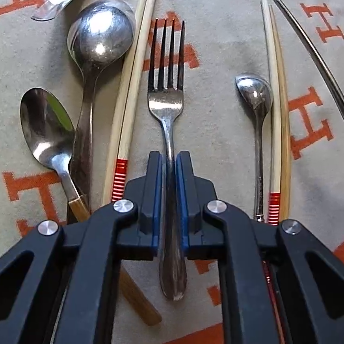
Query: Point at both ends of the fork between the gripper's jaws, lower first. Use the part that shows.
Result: (168, 300) and (168, 19)
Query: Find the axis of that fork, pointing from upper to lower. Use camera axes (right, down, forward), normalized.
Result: (0.00, 1.00, -0.05)
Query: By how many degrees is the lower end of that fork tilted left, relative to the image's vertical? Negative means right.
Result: 0
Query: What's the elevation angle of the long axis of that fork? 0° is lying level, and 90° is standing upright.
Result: 3°
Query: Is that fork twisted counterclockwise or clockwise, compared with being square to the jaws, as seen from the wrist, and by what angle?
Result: 0°
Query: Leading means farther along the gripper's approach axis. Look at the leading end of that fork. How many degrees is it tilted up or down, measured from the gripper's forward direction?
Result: up by 55°
